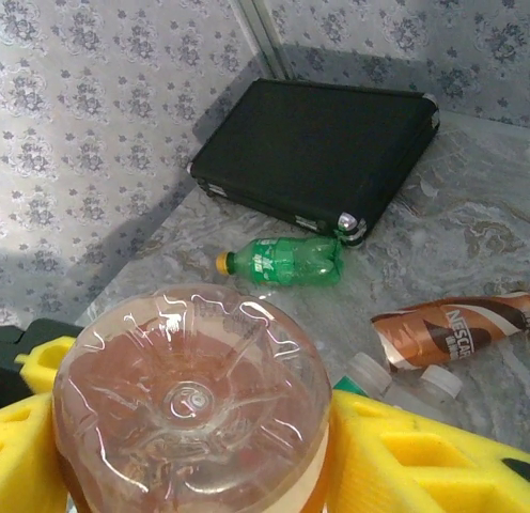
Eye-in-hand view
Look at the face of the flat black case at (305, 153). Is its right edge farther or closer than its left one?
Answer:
Closer.
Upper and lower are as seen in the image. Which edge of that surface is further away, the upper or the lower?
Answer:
Upper.
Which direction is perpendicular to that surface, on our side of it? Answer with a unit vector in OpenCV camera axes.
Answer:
(-0.37, -0.48, -0.80)
